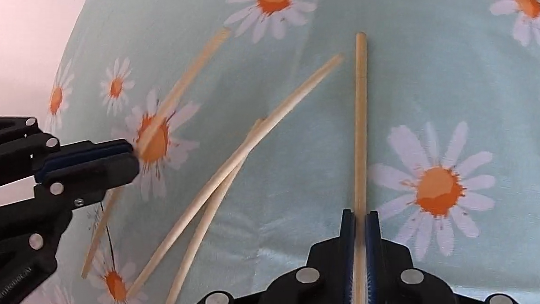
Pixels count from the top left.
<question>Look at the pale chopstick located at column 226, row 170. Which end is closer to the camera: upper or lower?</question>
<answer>upper</answer>
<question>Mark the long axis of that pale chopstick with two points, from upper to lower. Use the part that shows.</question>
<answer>column 340, row 54 and column 128, row 297</answer>
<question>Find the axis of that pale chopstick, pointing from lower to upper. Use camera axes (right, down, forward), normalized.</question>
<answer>(0.69, -0.71, -0.13)</answer>
